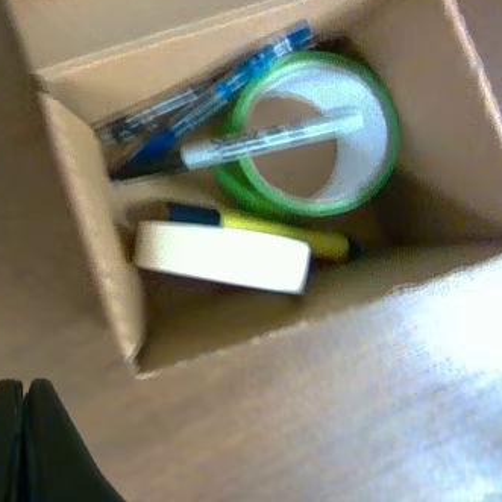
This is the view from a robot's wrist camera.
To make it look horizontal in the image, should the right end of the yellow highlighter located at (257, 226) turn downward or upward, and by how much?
turn it 12 degrees upward
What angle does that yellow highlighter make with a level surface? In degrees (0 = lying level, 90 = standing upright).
1 degree
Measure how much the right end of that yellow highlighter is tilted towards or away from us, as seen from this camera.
20 degrees away from us
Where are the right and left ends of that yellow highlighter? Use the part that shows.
(361, 249) and (166, 206)
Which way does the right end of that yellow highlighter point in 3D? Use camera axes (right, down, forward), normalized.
[0.92, 0.22, 0.33]
